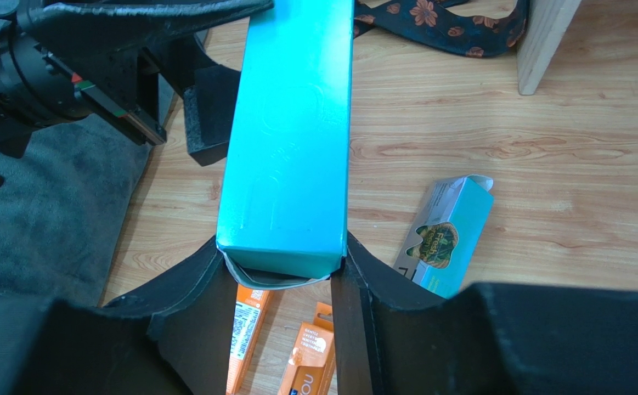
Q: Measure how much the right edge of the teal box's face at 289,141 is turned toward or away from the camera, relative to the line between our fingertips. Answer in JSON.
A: {"direction": "toward", "degrees": 7}
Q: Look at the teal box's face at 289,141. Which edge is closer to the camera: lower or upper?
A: Lower.
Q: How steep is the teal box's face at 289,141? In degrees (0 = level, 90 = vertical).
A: 14 deg.
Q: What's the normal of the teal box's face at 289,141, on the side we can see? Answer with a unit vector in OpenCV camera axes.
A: [-0.04, -0.30, -0.95]
